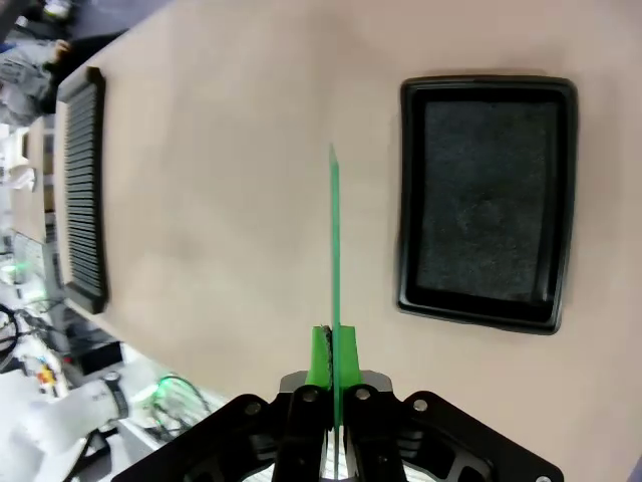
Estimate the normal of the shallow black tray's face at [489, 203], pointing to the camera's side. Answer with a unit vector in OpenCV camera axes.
x=-0.50, y=0.13, z=-0.85
